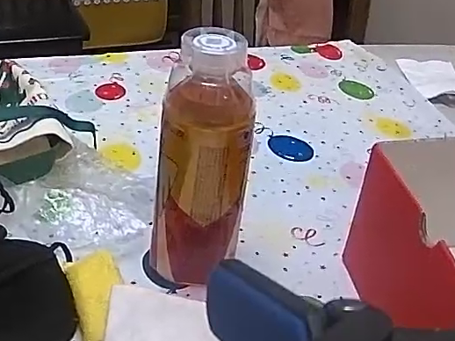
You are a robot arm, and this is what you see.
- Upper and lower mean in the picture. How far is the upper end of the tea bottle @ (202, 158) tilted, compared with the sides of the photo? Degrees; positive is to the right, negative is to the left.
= 7
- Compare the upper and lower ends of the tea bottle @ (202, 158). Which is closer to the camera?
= Upper
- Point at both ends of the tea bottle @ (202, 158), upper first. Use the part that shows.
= (215, 28) and (184, 288)
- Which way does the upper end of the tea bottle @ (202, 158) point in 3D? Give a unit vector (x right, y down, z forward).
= x=0.12, y=-0.90, z=-0.41
